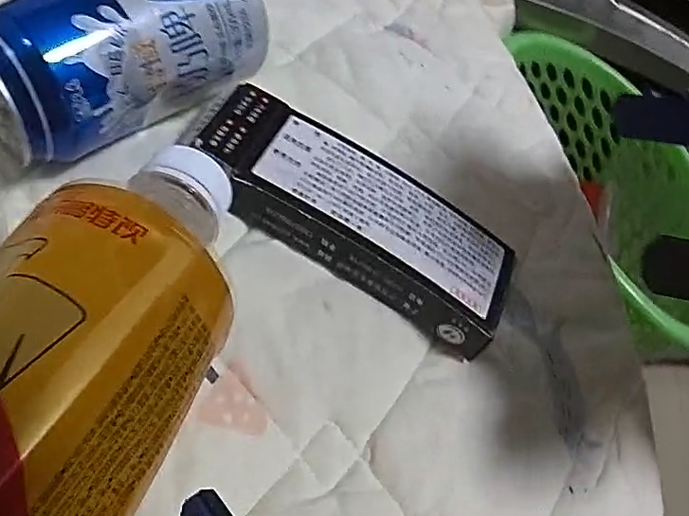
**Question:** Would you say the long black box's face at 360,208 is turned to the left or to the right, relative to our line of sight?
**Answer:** Right

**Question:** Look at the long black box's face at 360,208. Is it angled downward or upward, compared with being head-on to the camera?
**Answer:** Up

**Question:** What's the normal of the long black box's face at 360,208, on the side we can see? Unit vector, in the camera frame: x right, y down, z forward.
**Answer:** x=0.29, y=-0.55, z=-0.78

